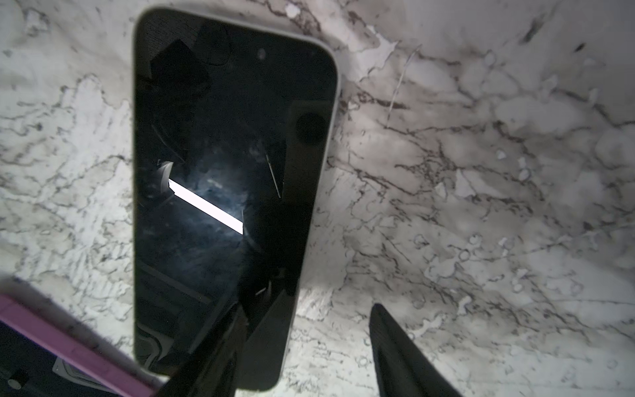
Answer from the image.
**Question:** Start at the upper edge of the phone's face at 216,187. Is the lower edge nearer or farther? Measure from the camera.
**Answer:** farther

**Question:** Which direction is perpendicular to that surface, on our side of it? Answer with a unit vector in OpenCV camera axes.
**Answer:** x=0.03, y=0.29, z=-0.96

